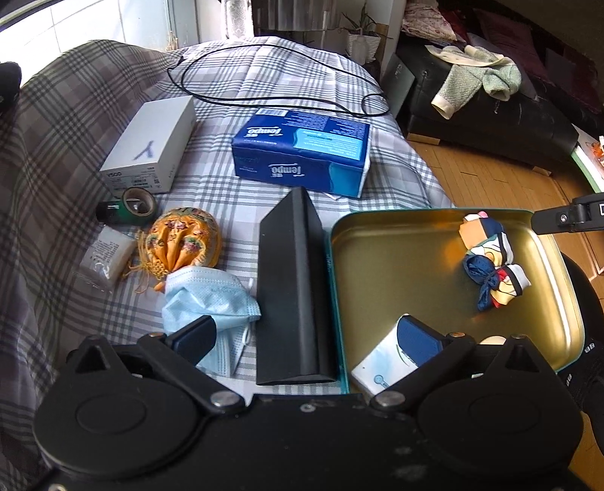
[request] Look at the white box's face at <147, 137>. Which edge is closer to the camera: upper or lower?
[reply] The lower edge.
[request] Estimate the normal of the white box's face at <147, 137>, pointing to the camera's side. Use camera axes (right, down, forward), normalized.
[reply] x=0.04, y=-0.55, z=-0.83
